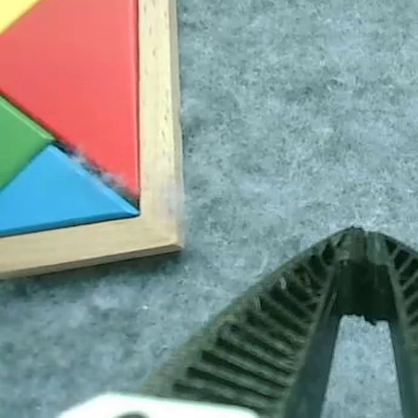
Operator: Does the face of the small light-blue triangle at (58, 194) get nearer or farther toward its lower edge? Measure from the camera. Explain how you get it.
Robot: Normal (right, down, forward): x=-0.25, y=-0.25, z=-0.94
Result: Nearer
